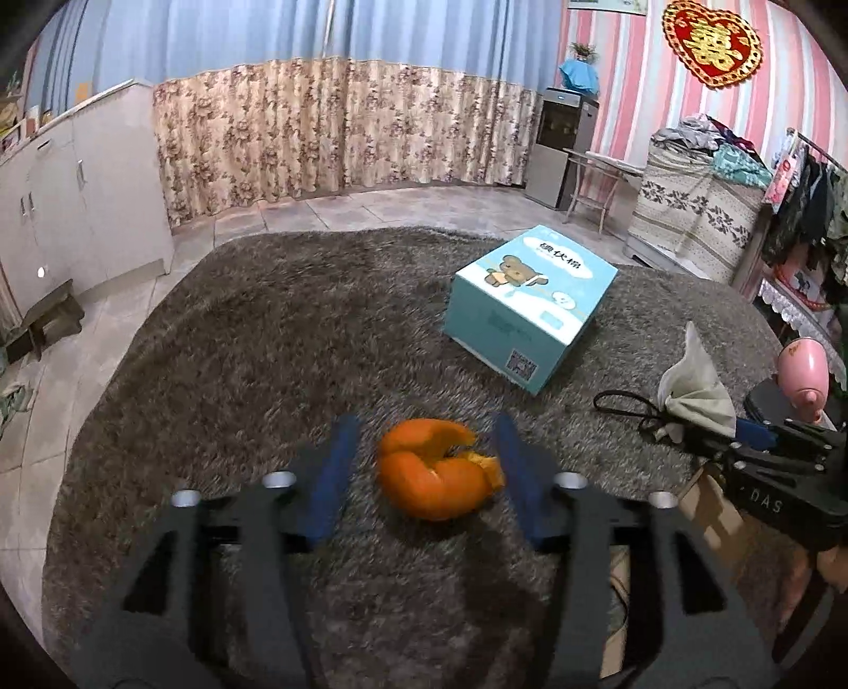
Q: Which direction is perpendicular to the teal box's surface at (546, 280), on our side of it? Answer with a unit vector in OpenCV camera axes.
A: x=0.11, y=-0.65, z=-0.75
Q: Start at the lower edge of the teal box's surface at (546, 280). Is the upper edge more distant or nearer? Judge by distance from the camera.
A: More distant
